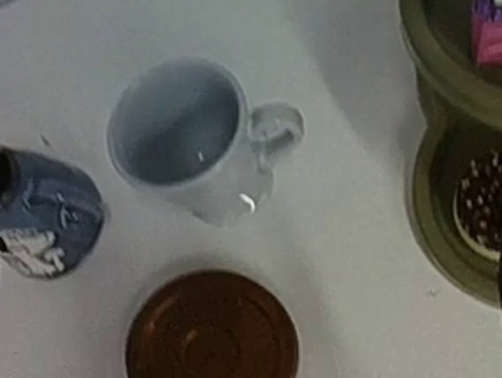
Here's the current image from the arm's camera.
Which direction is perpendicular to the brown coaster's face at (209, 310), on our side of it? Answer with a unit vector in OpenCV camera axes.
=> [-0.30, -0.32, -0.90]
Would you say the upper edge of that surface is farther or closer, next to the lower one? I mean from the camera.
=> Farther.
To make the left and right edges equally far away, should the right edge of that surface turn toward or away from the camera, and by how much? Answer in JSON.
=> {"turn": "away", "degrees": 21}
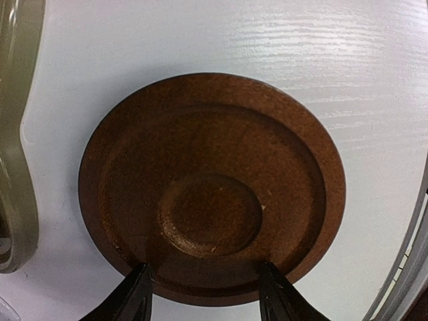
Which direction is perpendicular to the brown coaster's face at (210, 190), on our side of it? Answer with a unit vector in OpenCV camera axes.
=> [-0.03, 0.33, -0.95]
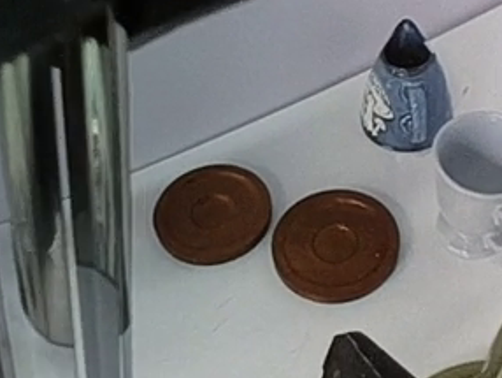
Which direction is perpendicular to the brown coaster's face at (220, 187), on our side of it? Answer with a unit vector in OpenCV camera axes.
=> [-0.17, -0.60, -0.79]
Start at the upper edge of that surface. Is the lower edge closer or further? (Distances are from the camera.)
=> Closer.
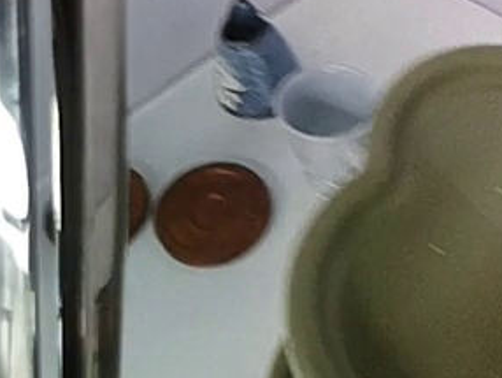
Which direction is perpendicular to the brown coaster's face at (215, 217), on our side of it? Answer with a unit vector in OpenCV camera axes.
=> [-0.21, -0.59, -0.78]
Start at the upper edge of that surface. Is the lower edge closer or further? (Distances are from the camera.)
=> Closer.
